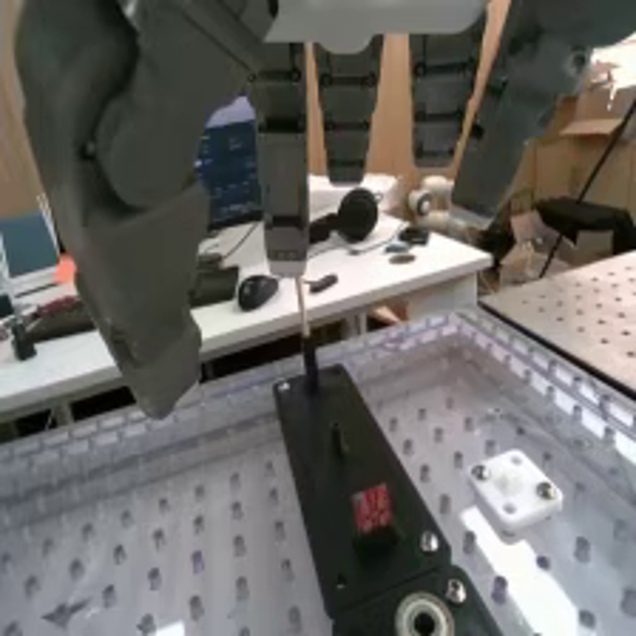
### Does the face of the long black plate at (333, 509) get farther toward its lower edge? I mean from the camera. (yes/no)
no

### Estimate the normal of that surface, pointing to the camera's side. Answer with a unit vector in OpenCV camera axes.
[-0.14, -0.93, -0.35]

